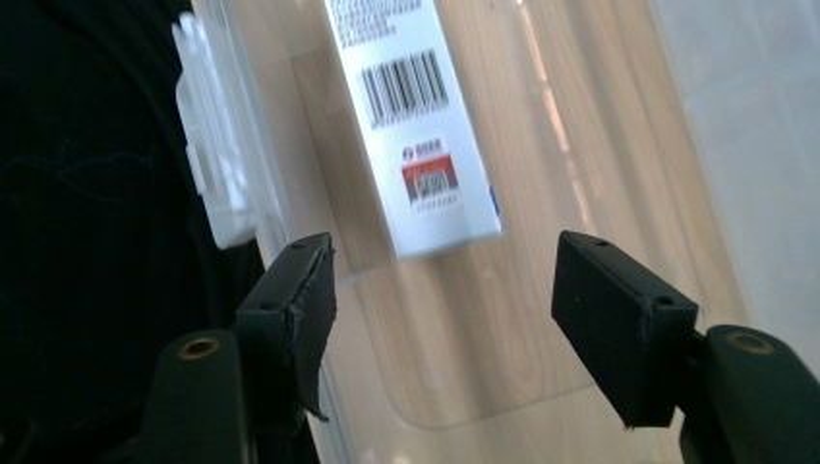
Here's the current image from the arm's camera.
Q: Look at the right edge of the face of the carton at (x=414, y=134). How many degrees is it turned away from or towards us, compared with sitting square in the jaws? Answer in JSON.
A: {"direction": "towards", "degrees": 2}
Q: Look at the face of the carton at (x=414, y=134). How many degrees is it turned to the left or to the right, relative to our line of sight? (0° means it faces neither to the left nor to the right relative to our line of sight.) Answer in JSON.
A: {"direction": "left", "degrees": 1}
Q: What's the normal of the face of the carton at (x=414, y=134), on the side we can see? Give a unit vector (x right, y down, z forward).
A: x=-0.03, y=-0.03, z=-1.00
